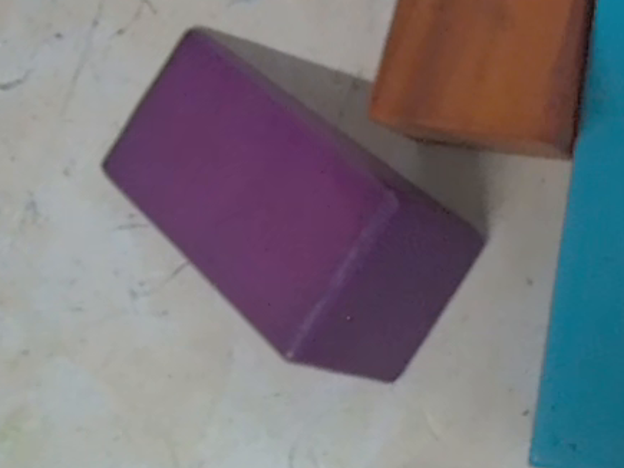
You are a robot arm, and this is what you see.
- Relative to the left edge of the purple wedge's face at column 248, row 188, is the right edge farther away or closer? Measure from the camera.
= closer
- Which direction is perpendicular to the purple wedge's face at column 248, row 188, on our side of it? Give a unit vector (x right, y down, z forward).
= x=-0.65, y=-0.16, z=-0.74
